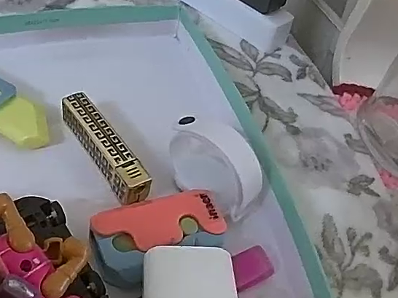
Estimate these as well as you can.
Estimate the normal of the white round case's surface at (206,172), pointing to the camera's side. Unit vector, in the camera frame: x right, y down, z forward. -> x=-0.61, y=0.38, z=-0.70
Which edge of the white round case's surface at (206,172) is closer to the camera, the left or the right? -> Right
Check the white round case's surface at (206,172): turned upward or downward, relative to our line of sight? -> Down
